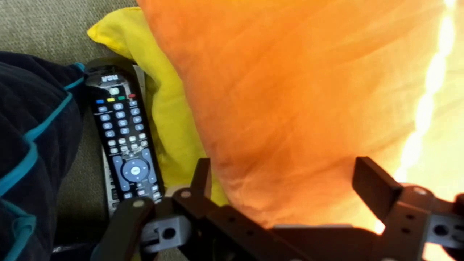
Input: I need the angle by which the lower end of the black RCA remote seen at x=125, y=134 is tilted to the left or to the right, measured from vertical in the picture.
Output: 15° right
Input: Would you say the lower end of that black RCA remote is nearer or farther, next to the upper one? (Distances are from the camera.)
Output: farther
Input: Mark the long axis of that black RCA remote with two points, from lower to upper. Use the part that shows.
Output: x=144, y=206 and x=105, y=57
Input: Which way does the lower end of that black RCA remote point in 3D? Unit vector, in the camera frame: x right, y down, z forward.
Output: [0.16, 0.96, 0.23]
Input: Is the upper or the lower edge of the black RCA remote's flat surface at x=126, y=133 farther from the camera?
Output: lower
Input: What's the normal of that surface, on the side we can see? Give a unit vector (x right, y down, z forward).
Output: [0.33, 0.19, -0.92]
